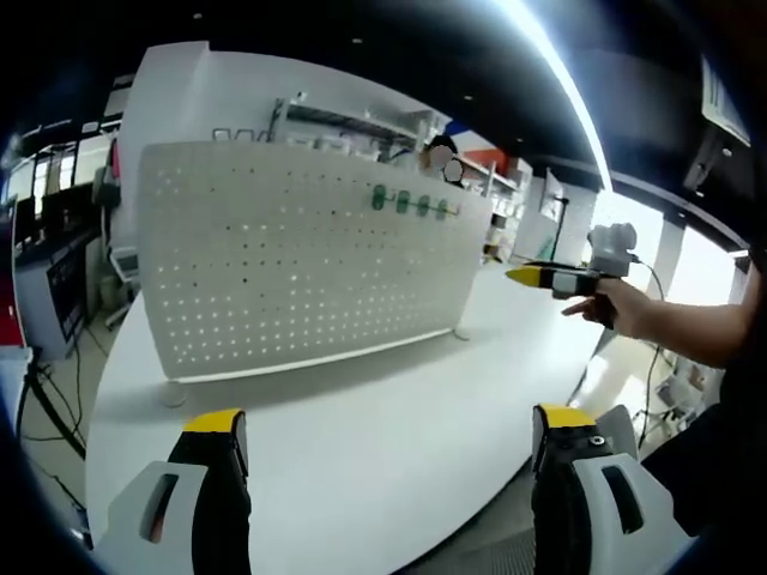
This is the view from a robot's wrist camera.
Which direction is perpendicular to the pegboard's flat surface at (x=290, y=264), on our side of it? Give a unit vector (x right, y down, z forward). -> [0.55, 0.40, -0.73]
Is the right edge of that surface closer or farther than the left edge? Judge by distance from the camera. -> Farther.
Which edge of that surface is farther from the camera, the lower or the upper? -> Lower.
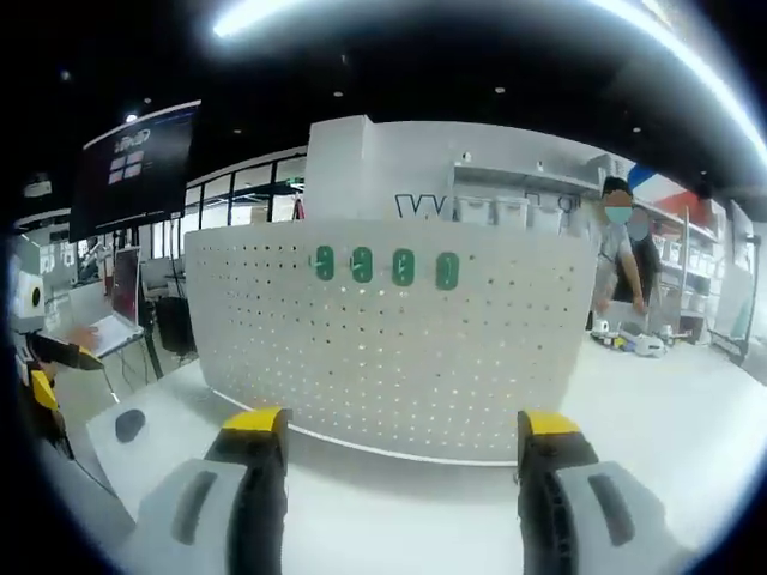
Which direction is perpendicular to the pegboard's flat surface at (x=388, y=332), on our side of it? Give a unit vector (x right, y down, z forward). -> [-0.26, 0.18, -0.95]
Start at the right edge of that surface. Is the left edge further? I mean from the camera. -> Yes.
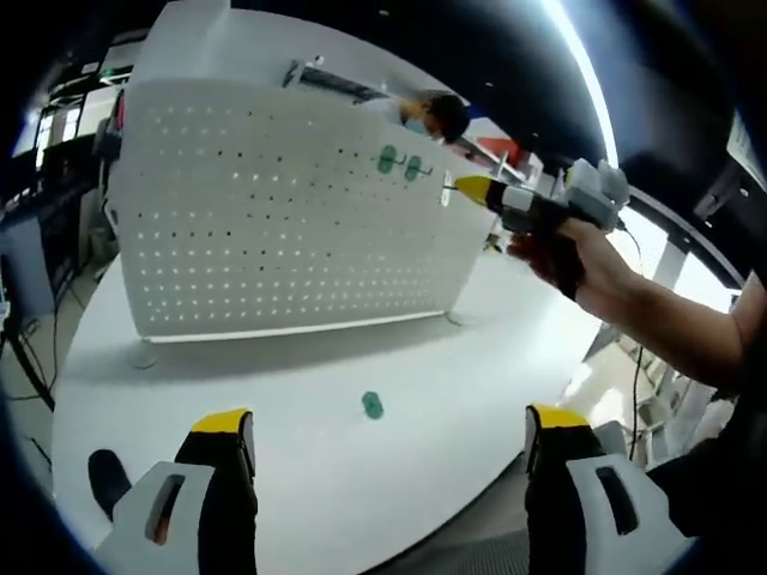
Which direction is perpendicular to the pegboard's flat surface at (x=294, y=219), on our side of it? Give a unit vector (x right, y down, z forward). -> [0.52, 0.53, -0.67]
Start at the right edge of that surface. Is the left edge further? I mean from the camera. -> No.
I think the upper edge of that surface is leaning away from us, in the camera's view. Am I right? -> No.
